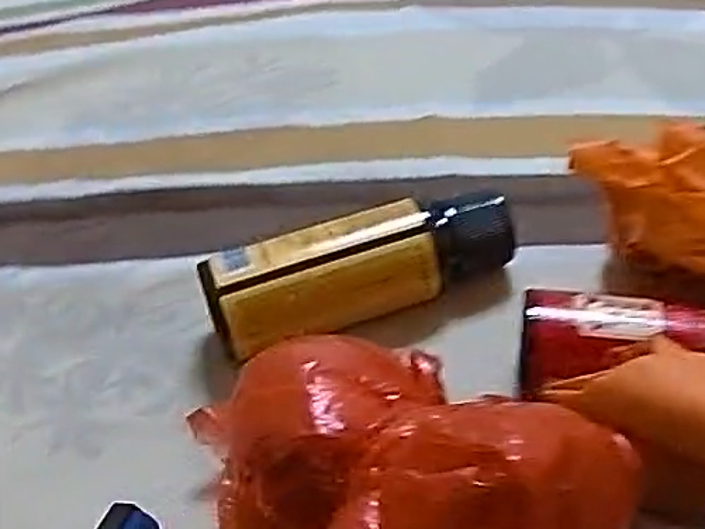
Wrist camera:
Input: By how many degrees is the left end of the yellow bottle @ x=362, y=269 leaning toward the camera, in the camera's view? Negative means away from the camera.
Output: 13
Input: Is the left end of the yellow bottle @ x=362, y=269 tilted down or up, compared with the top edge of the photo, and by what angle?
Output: 15° down
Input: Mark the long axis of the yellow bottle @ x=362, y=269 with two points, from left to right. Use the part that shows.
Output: x=207, y=311 and x=518, y=228
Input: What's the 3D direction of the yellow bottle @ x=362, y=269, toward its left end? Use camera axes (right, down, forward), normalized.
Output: [-0.94, 0.25, -0.21]
